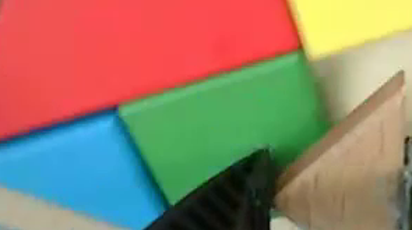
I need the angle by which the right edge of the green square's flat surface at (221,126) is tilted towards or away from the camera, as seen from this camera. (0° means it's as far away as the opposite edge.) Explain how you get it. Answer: Normal (right, down, forward): x=-0.11, y=0.55, z=-0.83
Result: towards the camera by 6°
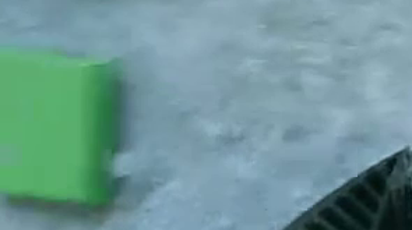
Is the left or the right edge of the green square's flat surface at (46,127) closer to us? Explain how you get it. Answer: Normal (right, down, forward): x=-0.49, y=0.01, z=-0.87
Result: the right edge
